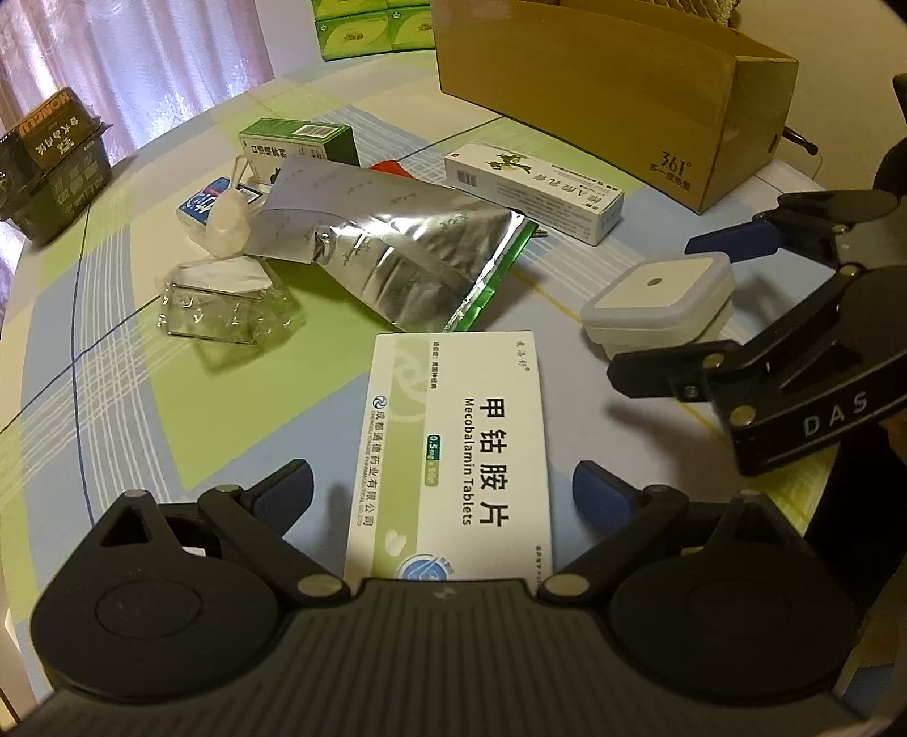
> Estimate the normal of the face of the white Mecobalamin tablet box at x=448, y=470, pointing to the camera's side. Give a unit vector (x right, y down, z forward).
(-0.06, -0.57, -0.82)
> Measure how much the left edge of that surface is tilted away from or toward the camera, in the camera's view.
4° away from the camera.
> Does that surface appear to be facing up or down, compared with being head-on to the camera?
Up.
